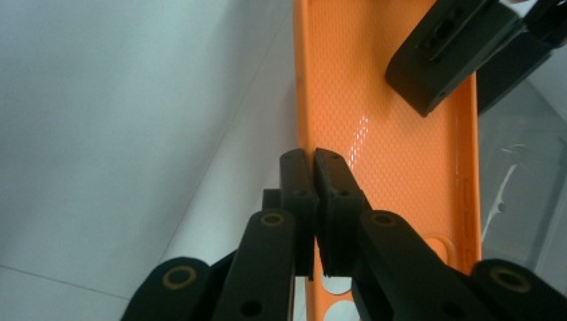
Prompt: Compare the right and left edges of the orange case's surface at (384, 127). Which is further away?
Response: Right.

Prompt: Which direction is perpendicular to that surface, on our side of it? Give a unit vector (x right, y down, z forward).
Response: (0.19, 0.05, -0.98)

